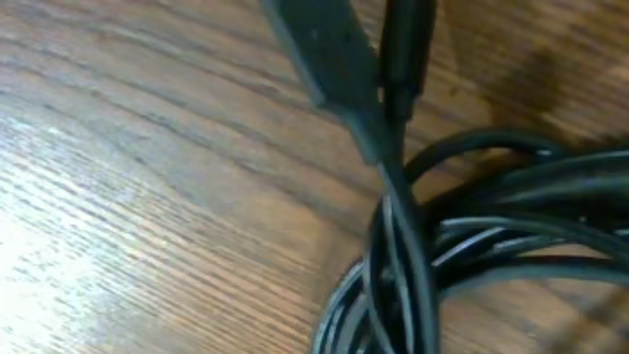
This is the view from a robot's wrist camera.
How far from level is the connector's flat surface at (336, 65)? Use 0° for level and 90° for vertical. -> 59 deg
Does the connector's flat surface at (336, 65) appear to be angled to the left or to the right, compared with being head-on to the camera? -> right
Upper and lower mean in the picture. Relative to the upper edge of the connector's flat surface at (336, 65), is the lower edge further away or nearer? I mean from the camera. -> nearer
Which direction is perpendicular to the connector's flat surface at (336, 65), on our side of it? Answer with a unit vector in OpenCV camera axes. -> [0.46, -0.40, -0.79]
